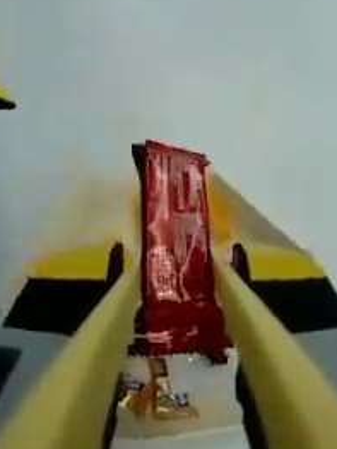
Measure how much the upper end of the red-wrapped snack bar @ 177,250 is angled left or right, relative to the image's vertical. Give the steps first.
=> Ends: upper 174,140; lower 181,358
Result: left by 2 degrees
